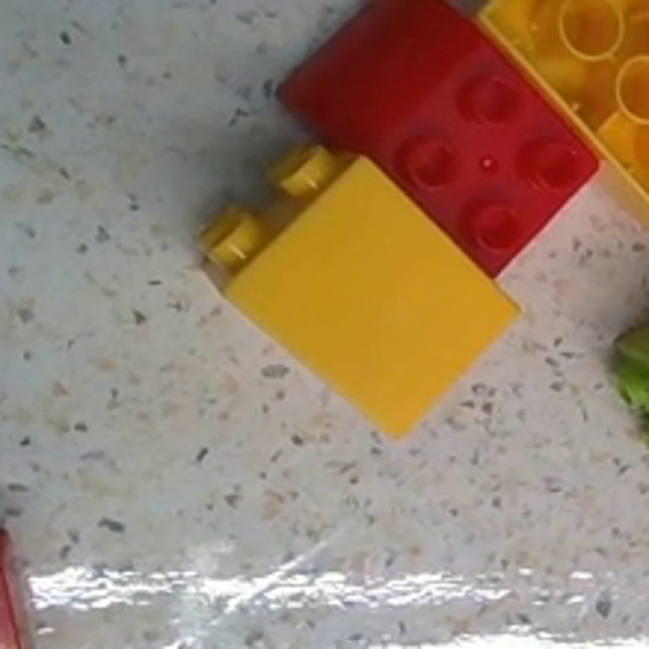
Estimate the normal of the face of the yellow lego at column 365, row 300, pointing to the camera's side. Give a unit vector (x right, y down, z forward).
[0.16, 0.18, -0.97]
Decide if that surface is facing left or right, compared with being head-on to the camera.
right
